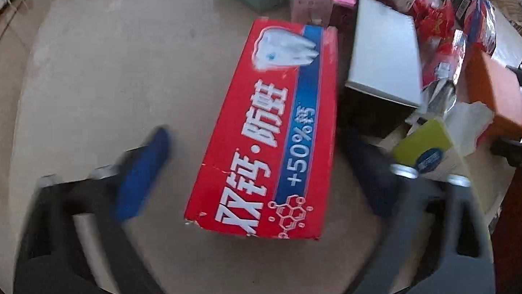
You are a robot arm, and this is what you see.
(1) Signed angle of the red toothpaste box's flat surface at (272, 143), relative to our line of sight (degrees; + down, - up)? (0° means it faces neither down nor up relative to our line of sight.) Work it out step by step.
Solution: Normal (right, down, forward): (0.03, -0.30, -0.95)
Result: -18
